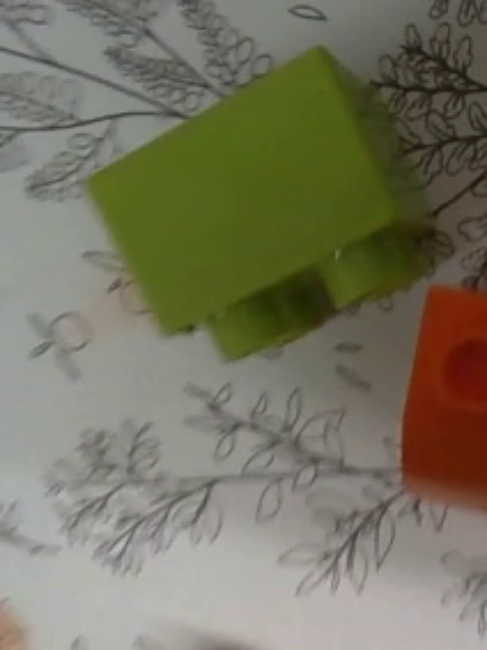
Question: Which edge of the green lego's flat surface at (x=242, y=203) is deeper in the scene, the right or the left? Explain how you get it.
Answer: Normal (right, down, forward): [-0.34, 0.08, -0.94]
Result: left

